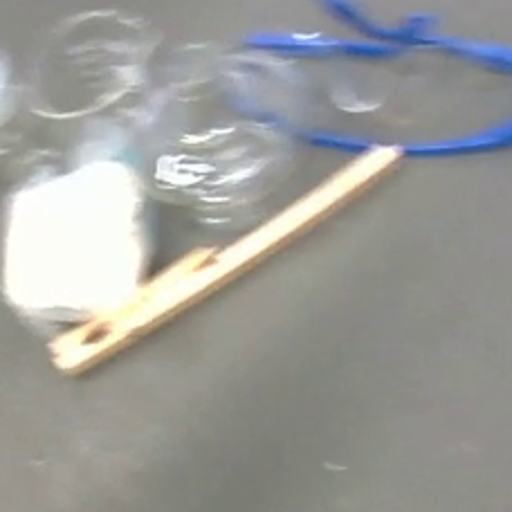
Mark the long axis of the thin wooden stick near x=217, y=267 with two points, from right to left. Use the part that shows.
x=403, y=154 and x=55, y=365
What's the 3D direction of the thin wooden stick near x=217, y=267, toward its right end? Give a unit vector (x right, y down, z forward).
[0.86, -0.50, 0.12]
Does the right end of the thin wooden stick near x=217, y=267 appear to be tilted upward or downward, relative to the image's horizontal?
up
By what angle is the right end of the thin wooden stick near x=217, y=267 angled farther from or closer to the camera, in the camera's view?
5° farther
